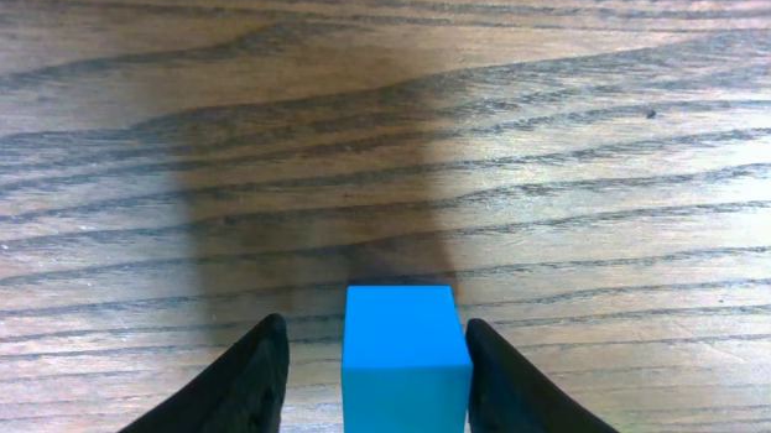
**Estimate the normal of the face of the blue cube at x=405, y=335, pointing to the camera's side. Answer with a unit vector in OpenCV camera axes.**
x=0.02, y=-0.91, z=-0.41

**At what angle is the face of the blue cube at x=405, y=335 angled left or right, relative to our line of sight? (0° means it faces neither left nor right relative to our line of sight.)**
4° right

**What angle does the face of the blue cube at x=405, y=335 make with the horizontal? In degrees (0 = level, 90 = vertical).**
90°

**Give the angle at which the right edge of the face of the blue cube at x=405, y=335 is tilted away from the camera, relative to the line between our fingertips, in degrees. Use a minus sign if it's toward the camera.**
2

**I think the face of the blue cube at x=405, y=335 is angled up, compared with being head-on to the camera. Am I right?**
yes

